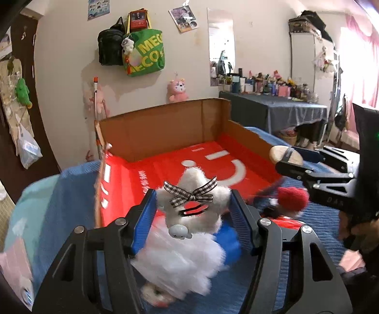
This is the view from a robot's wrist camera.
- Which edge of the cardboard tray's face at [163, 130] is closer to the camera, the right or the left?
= The left edge
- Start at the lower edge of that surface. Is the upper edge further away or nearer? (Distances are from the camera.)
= Nearer
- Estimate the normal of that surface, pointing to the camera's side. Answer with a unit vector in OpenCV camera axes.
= x=0.39, y=0.46, z=-0.80
